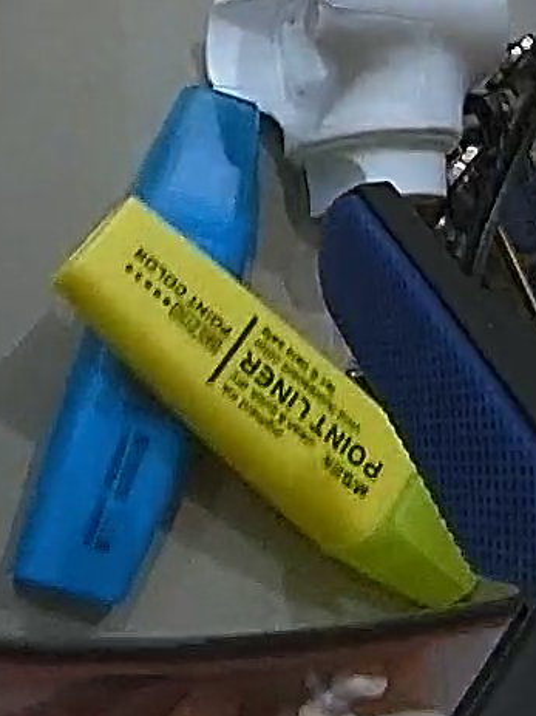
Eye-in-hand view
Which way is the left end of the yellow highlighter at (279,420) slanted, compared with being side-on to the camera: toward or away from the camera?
toward

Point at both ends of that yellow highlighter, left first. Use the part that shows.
(90,236) and (468,595)

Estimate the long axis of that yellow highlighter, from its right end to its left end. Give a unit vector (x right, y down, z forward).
x=-0.70, y=-0.68, z=-0.23

